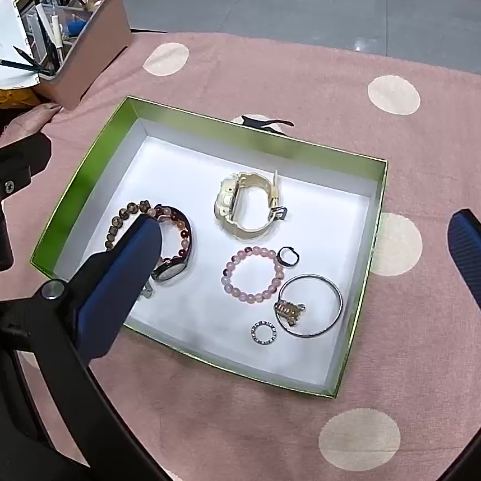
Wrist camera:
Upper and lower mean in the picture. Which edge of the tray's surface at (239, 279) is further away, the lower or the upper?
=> upper
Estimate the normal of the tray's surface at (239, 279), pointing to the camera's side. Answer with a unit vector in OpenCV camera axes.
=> (-0.13, -0.30, -0.94)
